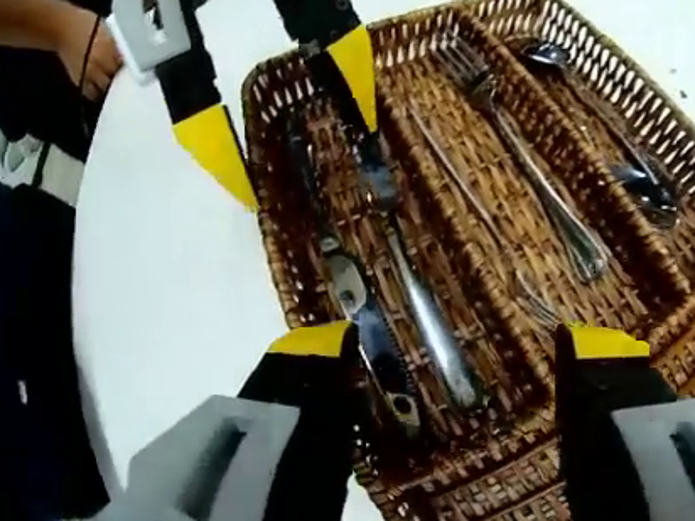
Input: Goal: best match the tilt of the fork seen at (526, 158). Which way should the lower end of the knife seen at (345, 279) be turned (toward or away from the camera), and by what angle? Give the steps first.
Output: Ends: lower (423, 431); upper (289, 117)
Axis, upper to lower (right, down, forward): [0.35, 0.86, -0.38]
Other ends: lower (597, 277); upper (448, 43)
Other axis, upper to lower: [0.32, 0.90, -0.31]
Result: turn it away from the camera by 4°
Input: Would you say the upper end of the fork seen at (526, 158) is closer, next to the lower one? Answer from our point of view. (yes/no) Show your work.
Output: Ends: upper (448, 43); lower (597, 277)
Axis, lower to upper (right, down, forward): [-0.32, -0.90, 0.31]
Result: no
